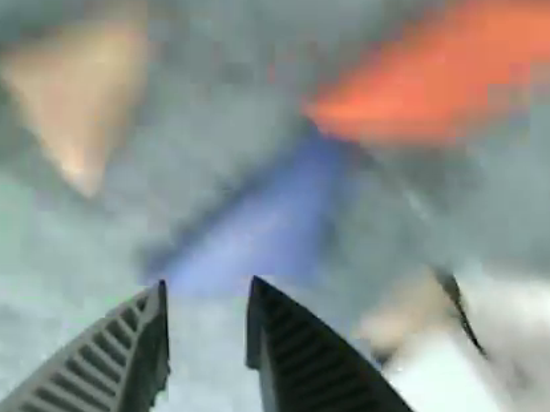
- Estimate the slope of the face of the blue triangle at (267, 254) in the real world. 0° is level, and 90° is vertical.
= 3 degrees
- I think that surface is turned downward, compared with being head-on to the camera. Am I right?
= yes
